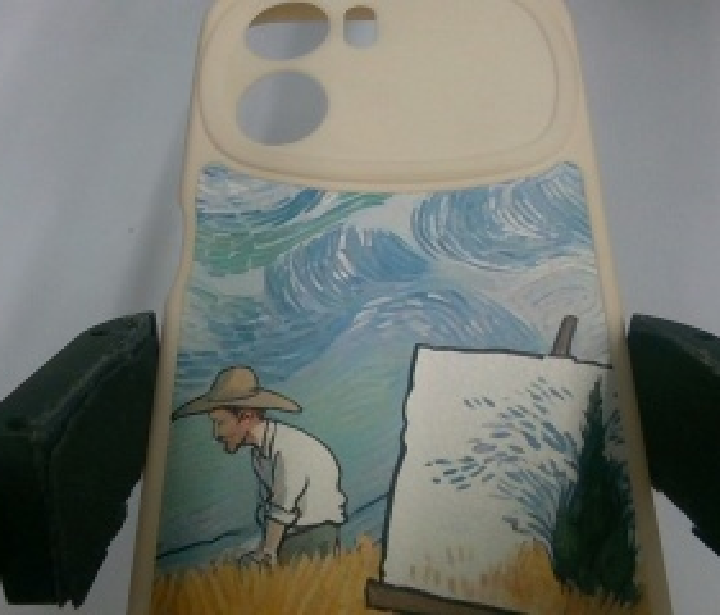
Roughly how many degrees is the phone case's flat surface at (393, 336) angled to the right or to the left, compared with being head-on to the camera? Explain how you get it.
Normal (right, down, forward): [0.03, -0.33, -0.94]
Result: 5 degrees right

